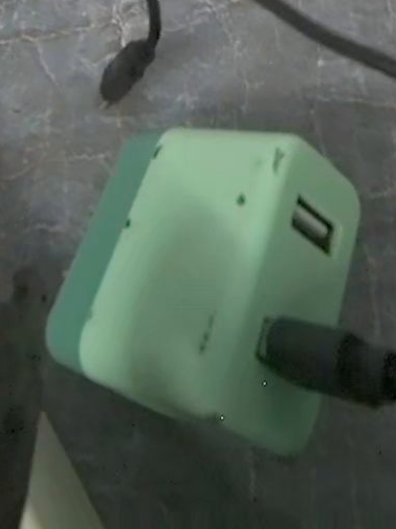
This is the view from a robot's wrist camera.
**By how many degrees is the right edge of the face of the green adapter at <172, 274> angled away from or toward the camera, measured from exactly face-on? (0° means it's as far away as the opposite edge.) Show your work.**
Normal (right, down, forward): [-0.50, -0.21, -0.84]
Result: Toward by 32°

